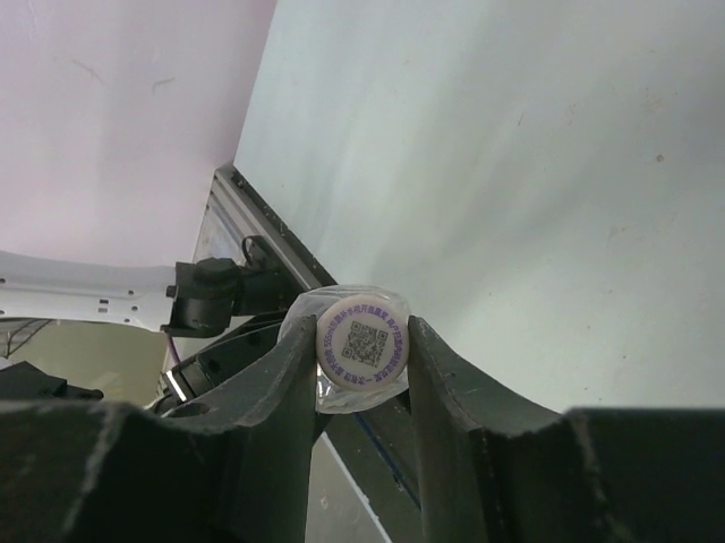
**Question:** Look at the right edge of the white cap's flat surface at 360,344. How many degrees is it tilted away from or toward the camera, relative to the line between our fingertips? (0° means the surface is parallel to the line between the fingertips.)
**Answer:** 4° away from the camera

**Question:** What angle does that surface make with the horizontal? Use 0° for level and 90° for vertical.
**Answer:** 53°

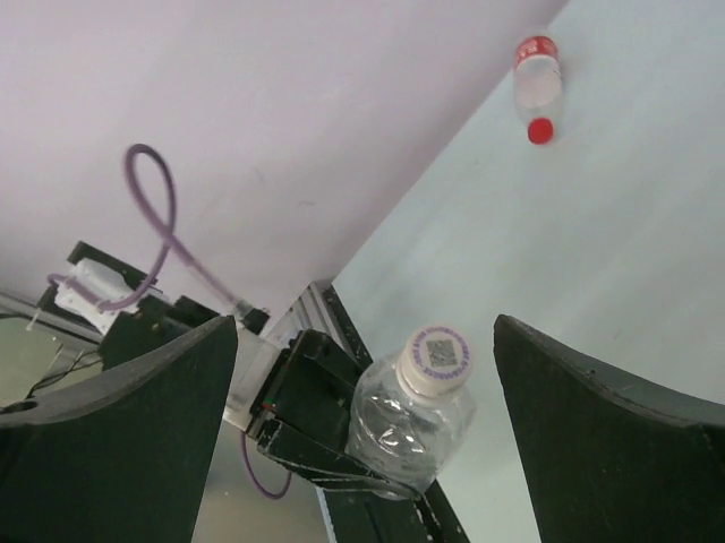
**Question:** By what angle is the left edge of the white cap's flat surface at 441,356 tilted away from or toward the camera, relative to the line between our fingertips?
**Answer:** 10° toward the camera

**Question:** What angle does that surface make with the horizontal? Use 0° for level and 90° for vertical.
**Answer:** 55°

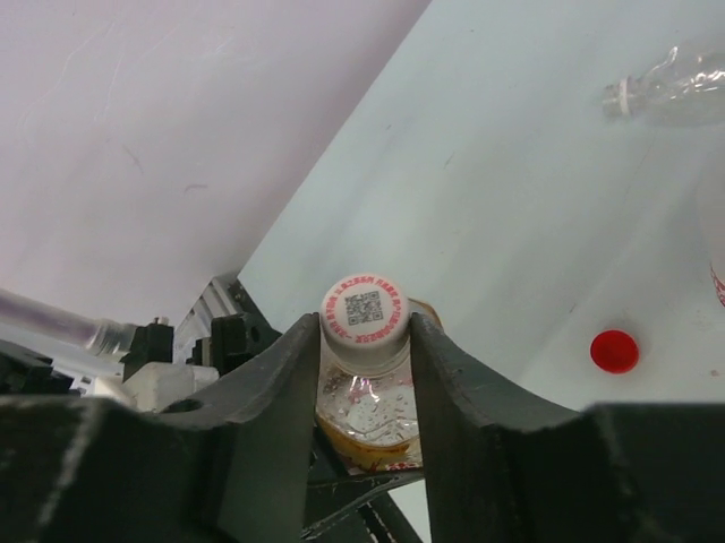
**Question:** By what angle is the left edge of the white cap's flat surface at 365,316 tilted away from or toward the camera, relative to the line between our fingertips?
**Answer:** 5° away from the camera

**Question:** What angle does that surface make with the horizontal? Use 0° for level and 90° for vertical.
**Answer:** 32°

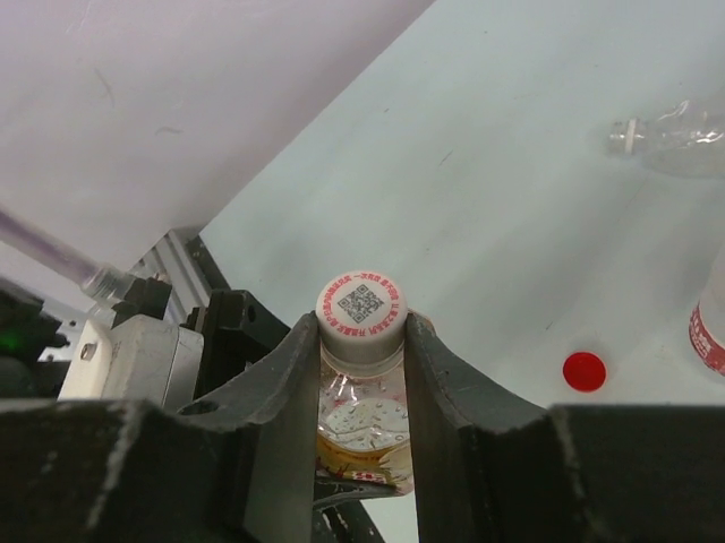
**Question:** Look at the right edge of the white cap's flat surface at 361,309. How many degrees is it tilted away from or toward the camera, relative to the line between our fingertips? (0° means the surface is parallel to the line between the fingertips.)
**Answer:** 1° toward the camera

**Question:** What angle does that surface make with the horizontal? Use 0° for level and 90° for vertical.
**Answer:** 26°

